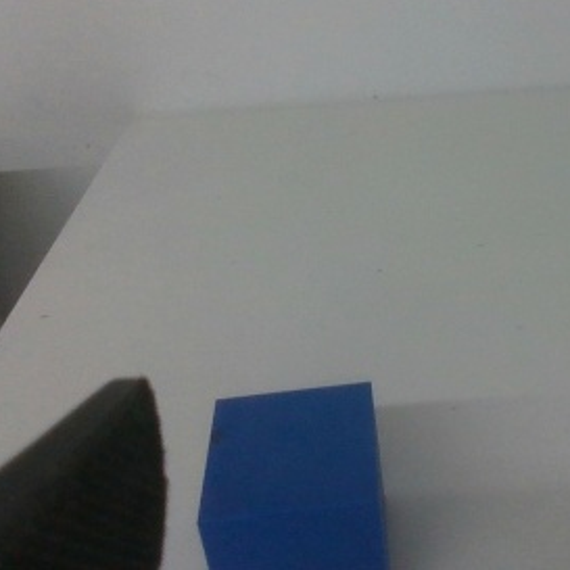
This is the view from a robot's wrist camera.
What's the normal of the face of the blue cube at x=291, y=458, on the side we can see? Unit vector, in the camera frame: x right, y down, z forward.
[-0.13, -0.83, -0.54]
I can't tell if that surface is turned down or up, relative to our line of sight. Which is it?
Up.
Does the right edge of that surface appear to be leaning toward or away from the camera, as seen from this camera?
Toward the camera.
